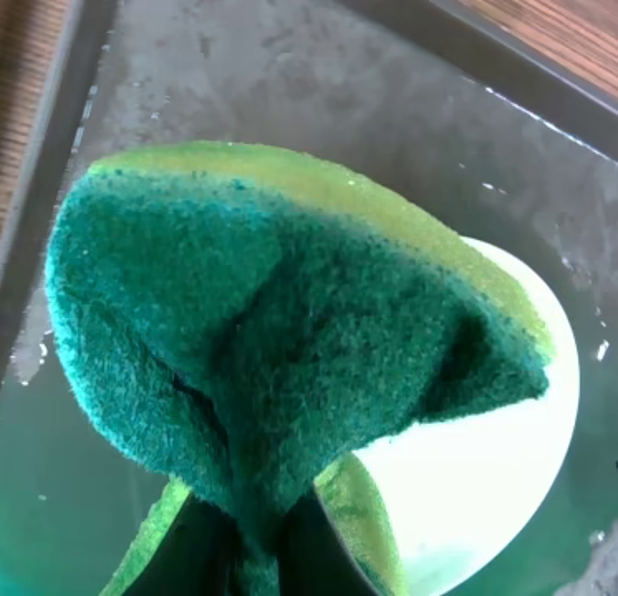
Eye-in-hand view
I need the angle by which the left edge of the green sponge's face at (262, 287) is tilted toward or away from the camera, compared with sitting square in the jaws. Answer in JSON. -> {"direction": "away", "degrees": 3}
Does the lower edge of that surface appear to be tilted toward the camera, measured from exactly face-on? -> No.
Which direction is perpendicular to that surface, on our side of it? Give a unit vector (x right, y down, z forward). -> x=0.04, y=0.23, z=-0.97
